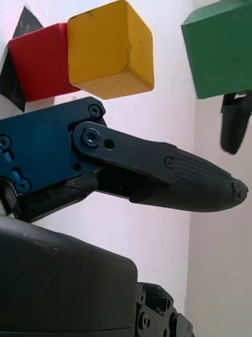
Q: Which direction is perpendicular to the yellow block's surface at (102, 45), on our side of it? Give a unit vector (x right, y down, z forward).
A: [-0.43, 0.02, -0.90]
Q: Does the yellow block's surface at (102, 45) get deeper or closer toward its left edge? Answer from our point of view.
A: Deeper.
